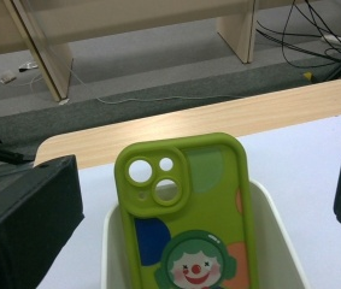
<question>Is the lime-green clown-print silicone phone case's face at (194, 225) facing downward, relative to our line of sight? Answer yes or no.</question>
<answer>Yes.</answer>
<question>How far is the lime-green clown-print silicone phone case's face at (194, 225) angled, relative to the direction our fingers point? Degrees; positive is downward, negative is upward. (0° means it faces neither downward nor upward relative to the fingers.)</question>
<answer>-11</answer>
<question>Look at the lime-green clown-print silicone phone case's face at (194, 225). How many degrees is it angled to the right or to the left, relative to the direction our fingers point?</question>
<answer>To the right by 4 degrees.</answer>
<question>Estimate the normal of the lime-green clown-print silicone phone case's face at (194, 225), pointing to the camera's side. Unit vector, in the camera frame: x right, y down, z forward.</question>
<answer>[0.01, 0.10, -0.99]</answer>
